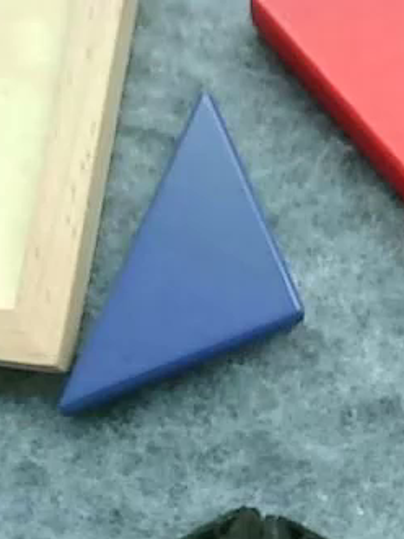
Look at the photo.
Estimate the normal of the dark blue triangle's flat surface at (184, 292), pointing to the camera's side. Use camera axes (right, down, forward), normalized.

(-0.13, -0.32, -0.94)

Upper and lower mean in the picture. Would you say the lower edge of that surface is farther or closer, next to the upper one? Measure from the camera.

Closer.

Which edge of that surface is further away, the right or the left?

Left.

